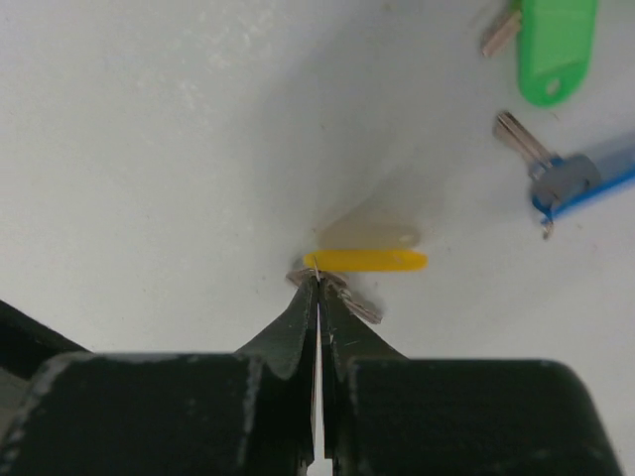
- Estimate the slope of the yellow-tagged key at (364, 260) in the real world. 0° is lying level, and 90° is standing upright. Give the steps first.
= Ends: right (427, 260); left (304, 261)
Axis, left to right (right, down, forward): (1.00, 0.00, 0.03)
Up: (0.01, 0.54, -0.84)
Result: 1°
